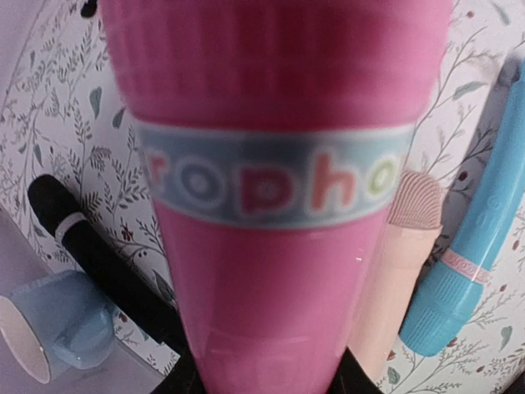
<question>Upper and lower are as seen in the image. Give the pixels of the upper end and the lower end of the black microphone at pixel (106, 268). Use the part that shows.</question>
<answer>(36, 178) and (189, 346)</answer>
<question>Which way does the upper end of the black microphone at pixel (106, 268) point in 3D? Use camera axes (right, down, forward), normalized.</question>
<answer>[-0.74, -0.67, 0.03]</answer>
